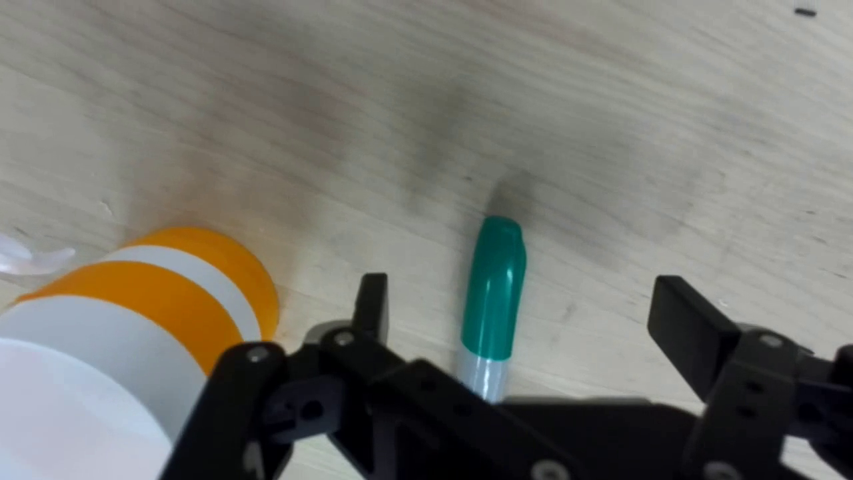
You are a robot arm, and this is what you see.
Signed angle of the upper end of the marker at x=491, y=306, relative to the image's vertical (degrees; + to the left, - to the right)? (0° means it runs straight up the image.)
-9

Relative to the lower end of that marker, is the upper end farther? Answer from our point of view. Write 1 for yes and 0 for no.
0

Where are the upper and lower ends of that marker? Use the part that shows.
x=506, y=217 and x=477, y=399

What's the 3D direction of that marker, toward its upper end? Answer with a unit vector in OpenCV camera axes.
[0.10, -0.94, -0.32]

